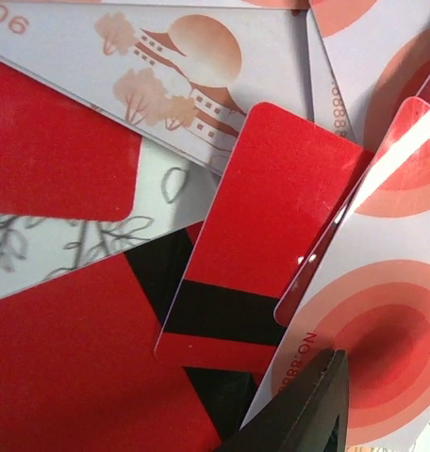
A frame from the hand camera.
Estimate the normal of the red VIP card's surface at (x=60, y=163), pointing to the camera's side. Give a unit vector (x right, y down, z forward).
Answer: x=0.26, y=0.10, z=-0.96
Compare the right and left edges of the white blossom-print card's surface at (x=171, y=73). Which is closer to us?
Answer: the left edge
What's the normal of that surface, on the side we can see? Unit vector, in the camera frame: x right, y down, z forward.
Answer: x=0.28, y=0.10, z=-0.96
